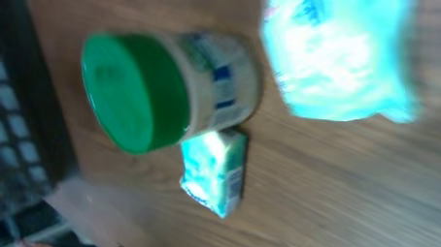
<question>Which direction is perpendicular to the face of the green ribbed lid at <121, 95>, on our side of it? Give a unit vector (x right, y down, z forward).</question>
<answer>x=-0.72, y=0.23, z=-0.66</answer>
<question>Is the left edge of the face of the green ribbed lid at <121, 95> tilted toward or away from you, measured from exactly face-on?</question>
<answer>away from me</answer>
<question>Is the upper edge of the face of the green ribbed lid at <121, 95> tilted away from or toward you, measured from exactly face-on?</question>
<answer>toward me</answer>
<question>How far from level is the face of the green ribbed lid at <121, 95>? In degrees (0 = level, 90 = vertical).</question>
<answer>3°</answer>
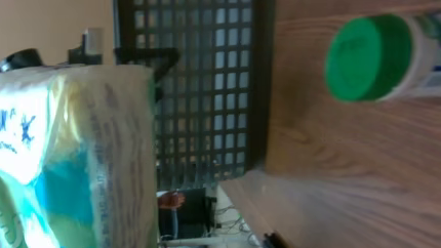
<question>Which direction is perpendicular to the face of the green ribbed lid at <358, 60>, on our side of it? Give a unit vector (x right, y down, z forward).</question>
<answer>x=-0.94, y=0.01, z=-0.34</answer>
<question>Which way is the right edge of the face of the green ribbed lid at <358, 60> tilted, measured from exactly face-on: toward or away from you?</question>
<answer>toward me</answer>
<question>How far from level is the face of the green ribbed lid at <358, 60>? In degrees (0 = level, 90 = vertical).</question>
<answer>2°</answer>
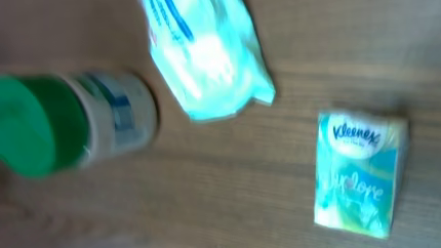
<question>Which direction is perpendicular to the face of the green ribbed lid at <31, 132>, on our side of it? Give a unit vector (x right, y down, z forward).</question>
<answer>x=-0.57, y=0.19, z=-0.80</answer>
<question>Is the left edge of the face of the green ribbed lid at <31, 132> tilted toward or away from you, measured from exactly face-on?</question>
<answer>away from me</answer>
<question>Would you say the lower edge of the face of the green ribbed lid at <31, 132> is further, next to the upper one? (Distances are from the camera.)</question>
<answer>yes</answer>
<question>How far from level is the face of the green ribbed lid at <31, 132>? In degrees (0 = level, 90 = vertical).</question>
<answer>2°</answer>
